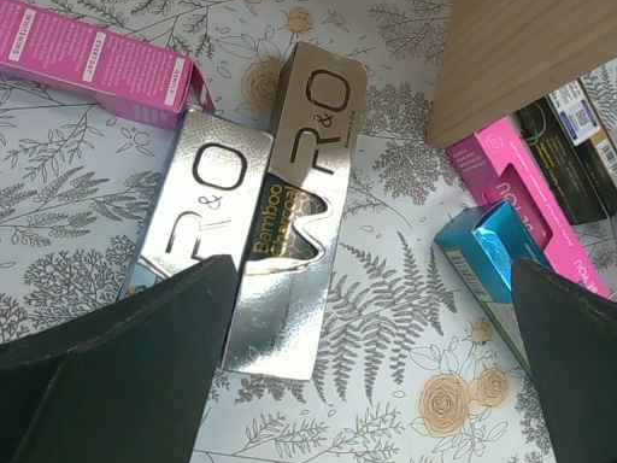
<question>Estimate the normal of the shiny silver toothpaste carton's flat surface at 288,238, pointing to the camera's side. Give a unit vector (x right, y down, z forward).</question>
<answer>[0.26, -0.12, -0.96]</answer>
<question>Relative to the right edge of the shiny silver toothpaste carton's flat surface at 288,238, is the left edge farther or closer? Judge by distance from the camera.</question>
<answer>closer</answer>
